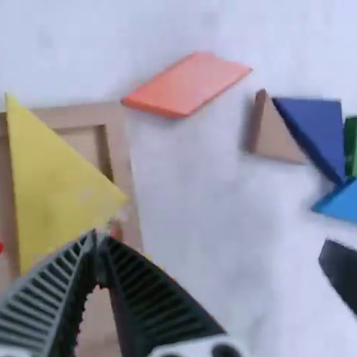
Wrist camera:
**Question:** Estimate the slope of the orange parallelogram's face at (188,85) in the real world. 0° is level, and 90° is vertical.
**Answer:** 1 deg

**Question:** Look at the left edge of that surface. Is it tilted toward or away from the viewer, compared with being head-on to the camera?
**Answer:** toward the viewer

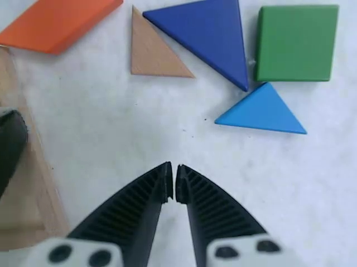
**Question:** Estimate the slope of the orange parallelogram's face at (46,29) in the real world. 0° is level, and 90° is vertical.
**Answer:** 2 deg

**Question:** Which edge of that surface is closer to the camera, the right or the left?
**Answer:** the right edge

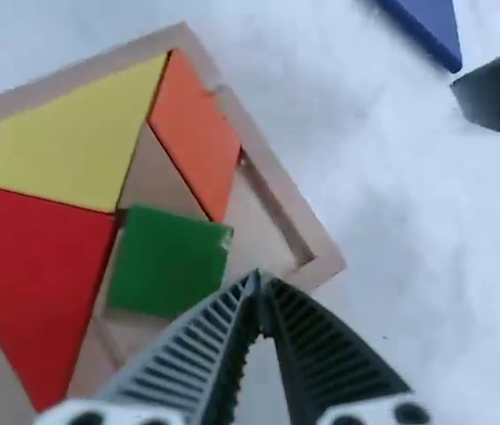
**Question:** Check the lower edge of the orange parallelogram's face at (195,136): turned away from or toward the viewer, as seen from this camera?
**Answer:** toward the viewer

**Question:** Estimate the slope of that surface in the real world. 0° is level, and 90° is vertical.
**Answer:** 2 deg

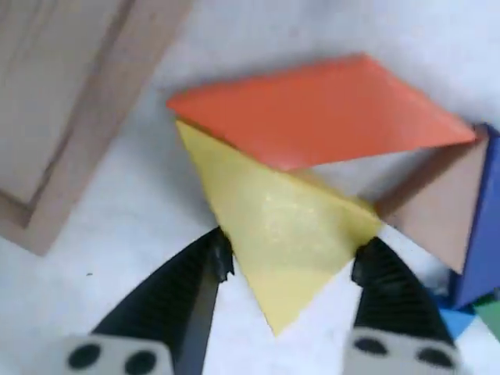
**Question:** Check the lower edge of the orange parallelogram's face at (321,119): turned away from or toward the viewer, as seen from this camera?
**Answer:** away from the viewer

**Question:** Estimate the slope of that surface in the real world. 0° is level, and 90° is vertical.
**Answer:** 2 deg

